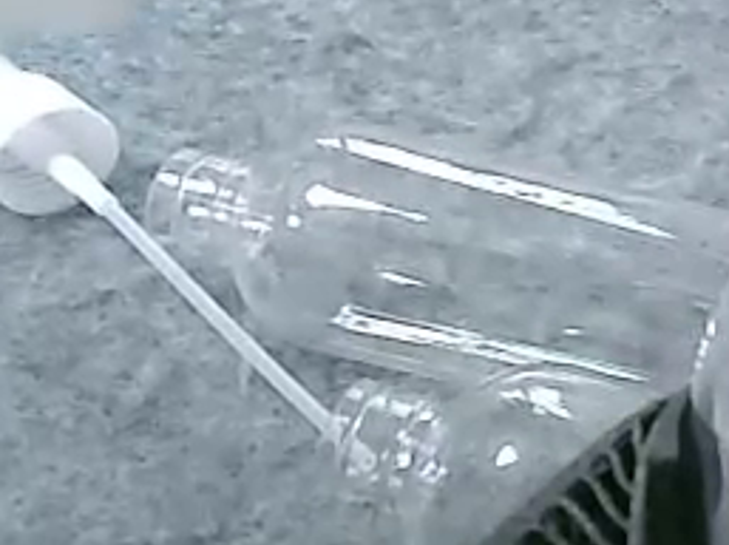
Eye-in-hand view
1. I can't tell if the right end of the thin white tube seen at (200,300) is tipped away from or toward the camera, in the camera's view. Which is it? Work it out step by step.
Ends: right (336,433); left (55,156)
Axis, left to right (right, down, forward): (0.58, 0.58, -0.57)
Result: Toward the camera.
